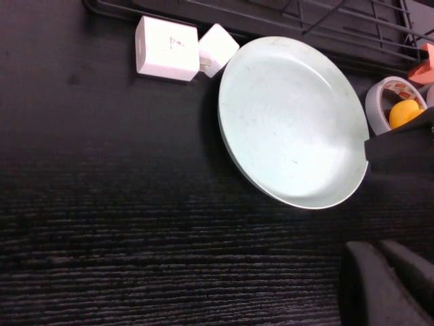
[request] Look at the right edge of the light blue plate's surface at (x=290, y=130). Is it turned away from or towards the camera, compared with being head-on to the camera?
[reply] Away
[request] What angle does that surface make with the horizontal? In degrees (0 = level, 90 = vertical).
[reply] 1 deg
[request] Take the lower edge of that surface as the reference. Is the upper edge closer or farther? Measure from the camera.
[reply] Farther
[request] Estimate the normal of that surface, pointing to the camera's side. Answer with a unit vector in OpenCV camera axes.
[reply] (0.43, -0.30, -0.85)
